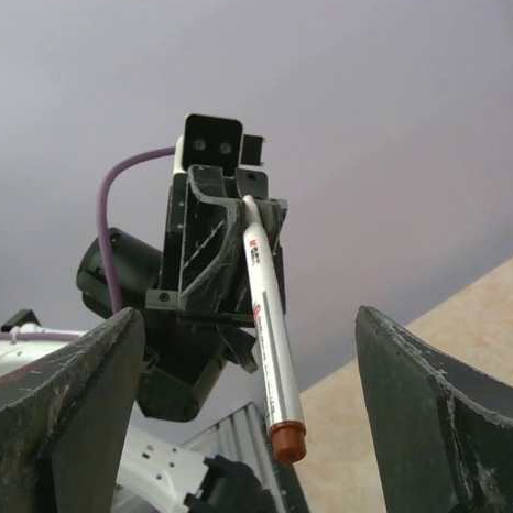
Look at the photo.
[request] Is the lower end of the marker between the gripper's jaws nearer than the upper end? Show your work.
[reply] Ends: lower [294, 463]; upper [249, 195]
Axis, upper to lower (right, down, forward): [0.10, 0.62, -0.78]
Result: yes
